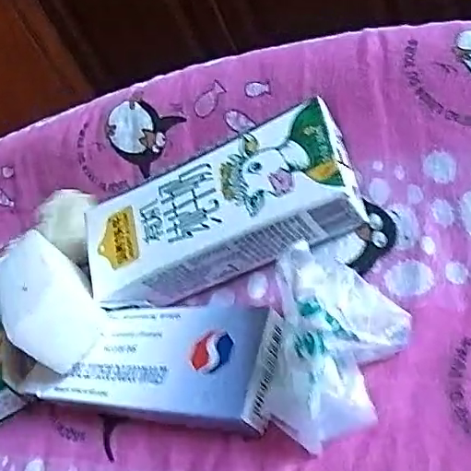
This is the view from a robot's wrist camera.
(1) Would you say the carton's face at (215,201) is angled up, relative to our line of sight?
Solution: yes
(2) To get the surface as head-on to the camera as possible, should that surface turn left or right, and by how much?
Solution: turn it right by 30 degrees
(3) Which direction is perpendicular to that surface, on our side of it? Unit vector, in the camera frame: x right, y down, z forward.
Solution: [-0.44, -0.28, -0.85]
